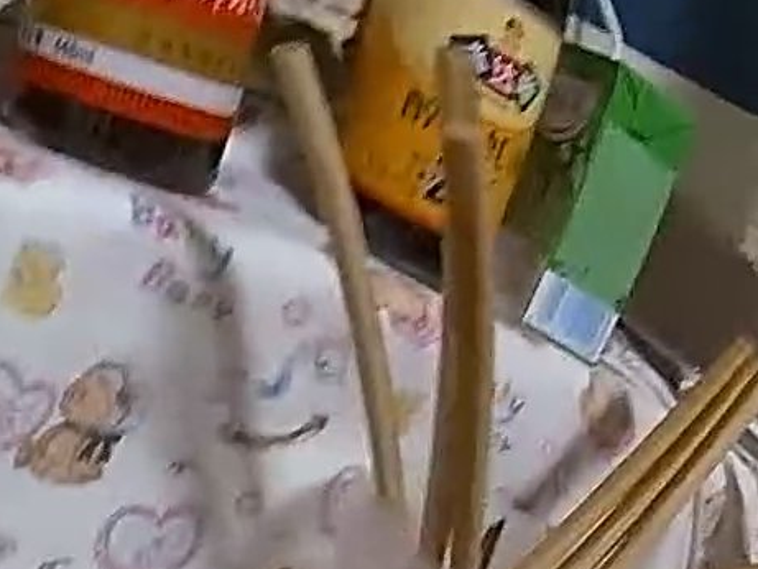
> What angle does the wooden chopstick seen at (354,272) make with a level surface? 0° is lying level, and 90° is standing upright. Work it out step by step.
Ends: upper (285,42); lower (395,509)
Axis, lower to upper (right, down, forward): [-0.13, -0.86, -0.48]
Up: [0.41, -0.90, -0.14]
Result: 53 degrees
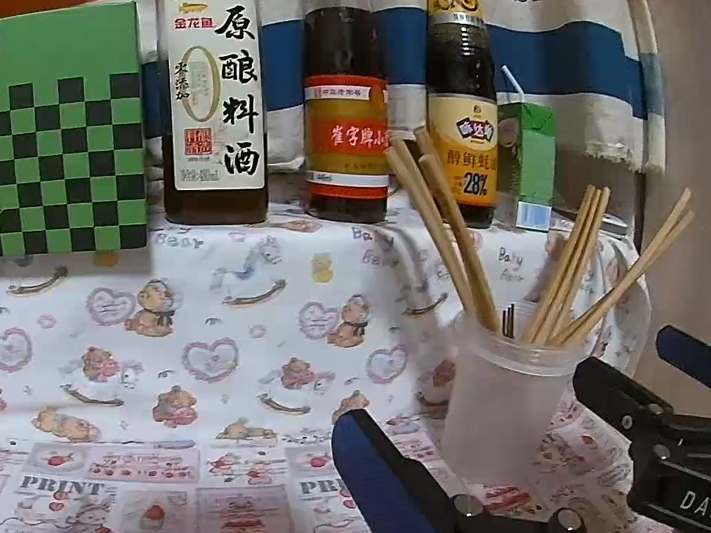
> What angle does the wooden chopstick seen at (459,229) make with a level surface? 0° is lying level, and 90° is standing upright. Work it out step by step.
Ends: upper (414,130); lower (492,332)
Axis, lower to upper (right, down, forward): [-0.44, -0.74, -0.51]
Up: [0.08, -0.97, -0.23]
Result: 53 degrees
